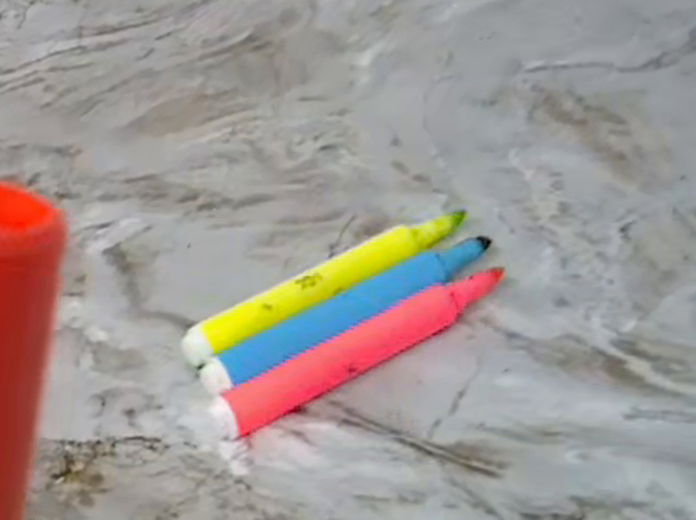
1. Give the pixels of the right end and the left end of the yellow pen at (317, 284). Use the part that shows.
(464, 213) and (182, 348)
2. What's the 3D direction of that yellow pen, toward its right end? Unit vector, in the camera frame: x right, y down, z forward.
(0.78, -0.37, 0.51)
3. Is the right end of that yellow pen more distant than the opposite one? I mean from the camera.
yes
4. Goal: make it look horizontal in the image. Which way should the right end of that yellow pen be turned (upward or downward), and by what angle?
turn it 26° down
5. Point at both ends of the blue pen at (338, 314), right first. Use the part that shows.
(488, 240) and (202, 381)
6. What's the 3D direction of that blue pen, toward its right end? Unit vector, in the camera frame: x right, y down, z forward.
(0.77, -0.37, 0.52)
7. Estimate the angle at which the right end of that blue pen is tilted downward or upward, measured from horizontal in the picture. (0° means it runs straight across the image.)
26° up
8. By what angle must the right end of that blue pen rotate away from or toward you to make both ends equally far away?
turn it 30° toward me
